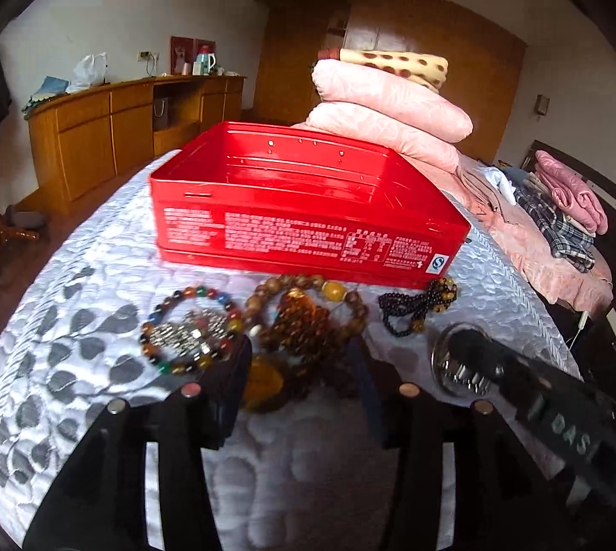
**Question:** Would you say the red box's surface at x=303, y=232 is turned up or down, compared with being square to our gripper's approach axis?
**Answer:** down

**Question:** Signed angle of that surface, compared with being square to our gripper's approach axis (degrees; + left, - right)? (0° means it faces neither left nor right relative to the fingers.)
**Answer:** -1

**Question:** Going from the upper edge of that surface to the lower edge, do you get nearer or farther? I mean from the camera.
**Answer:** farther

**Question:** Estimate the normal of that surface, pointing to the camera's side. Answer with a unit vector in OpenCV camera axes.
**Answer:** (0.04, 0.67, -0.74)

